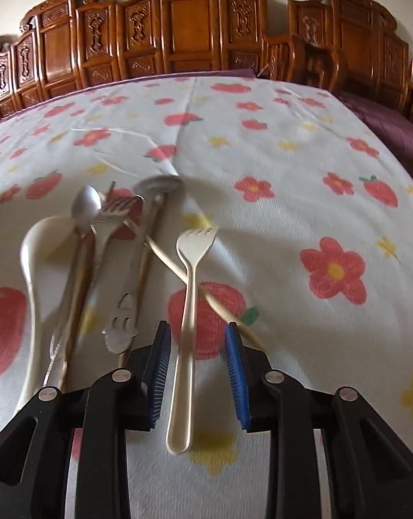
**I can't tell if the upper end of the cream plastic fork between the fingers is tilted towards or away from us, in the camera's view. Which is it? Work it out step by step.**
Ends: upper (194, 225); lower (180, 454)
Axis, lower to upper (right, down, forward): (0.03, -0.85, 0.53)
Result: Away

